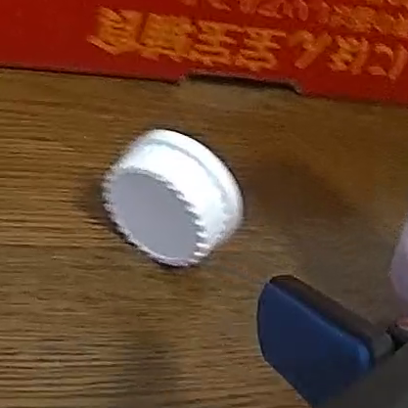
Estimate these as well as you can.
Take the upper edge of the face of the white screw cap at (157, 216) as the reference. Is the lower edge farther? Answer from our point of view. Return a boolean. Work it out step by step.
Normal (right, down, forward): (-0.52, 0.51, -0.69)
Result: True

